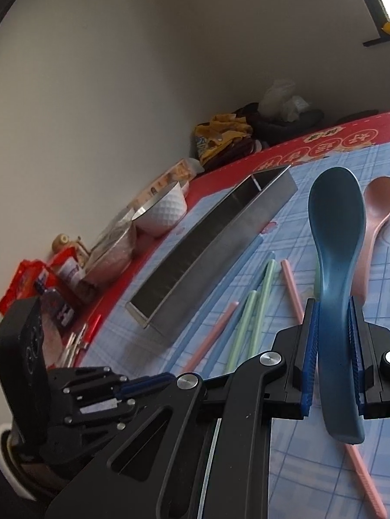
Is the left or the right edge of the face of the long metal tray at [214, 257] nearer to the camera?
The left edge.
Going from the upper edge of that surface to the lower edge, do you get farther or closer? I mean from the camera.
Farther.
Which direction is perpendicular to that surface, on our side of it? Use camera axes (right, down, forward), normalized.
x=0.52, y=0.16, z=-0.84
